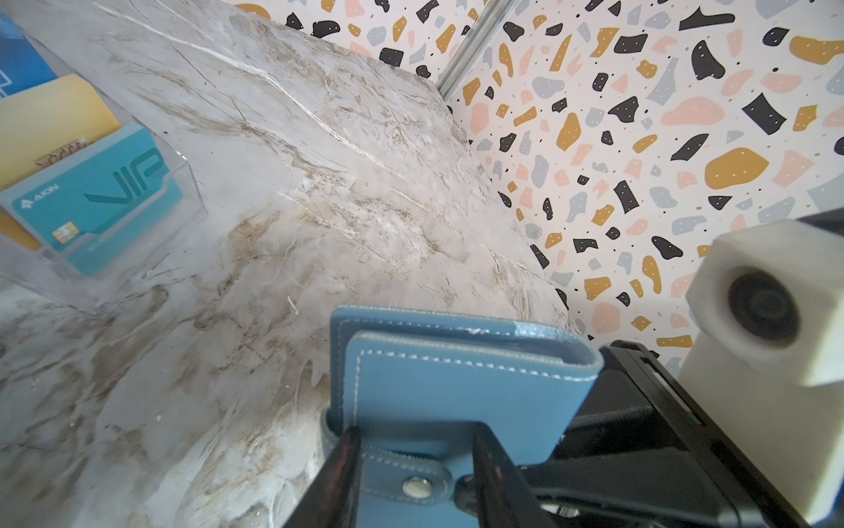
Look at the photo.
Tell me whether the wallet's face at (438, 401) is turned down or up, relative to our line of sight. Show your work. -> Normal (right, down, forward): x=0.03, y=0.45, z=-0.89
Result: down
